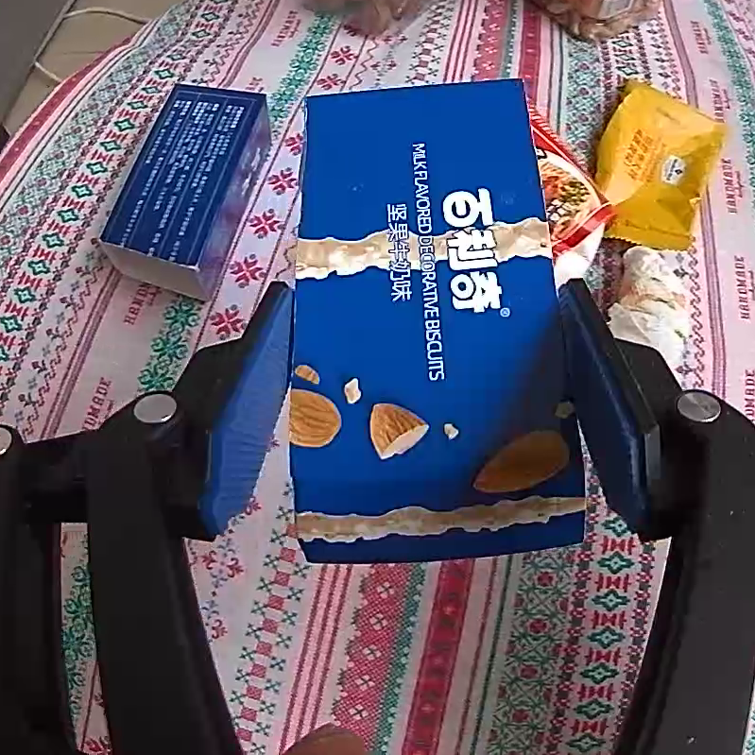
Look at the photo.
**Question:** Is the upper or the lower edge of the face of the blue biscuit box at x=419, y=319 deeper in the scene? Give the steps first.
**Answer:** Normal (right, down, forward): [-0.11, -0.14, -0.98]
Result: The upper edge

